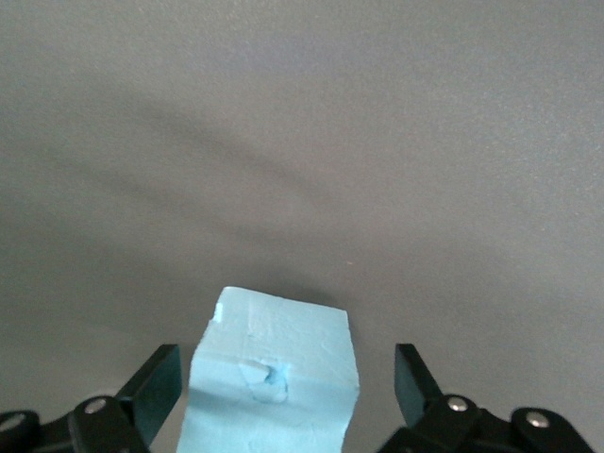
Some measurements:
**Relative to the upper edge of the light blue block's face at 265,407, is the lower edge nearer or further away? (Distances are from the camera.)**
further away

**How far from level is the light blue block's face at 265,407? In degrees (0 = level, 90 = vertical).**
1°

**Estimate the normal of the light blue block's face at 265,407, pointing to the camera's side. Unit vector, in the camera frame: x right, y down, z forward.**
x=-0.02, y=0.25, z=-0.97

